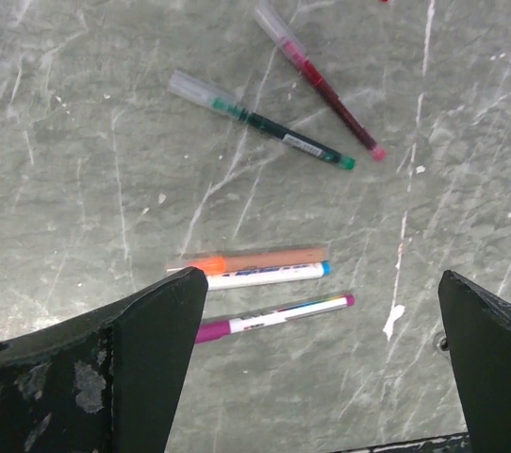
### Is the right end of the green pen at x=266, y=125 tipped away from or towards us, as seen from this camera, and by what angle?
9 deg away from us

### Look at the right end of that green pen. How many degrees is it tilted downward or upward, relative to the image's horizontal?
26 deg downward

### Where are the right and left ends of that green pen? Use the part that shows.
x=352, y=167 and x=170, y=78

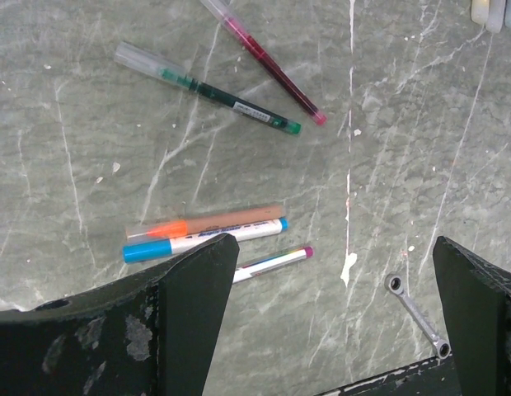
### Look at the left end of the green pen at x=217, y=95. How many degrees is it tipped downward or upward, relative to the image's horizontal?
25 deg upward

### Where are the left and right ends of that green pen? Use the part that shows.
x=116, y=48 and x=299, y=133

